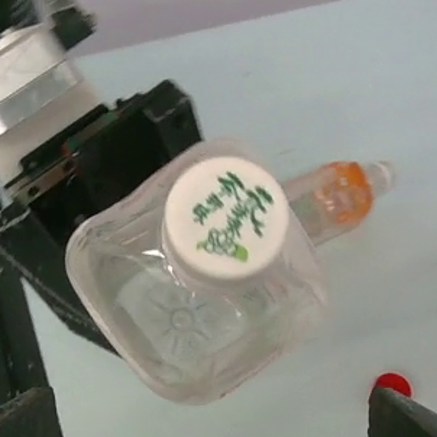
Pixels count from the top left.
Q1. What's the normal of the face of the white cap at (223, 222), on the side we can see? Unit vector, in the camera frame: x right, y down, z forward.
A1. (0.11, -0.24, -0.96)

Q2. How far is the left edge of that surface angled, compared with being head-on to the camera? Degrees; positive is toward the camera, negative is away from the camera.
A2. 7

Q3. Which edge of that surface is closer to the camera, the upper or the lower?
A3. lower

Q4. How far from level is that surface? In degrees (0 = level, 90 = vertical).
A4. 26 deg

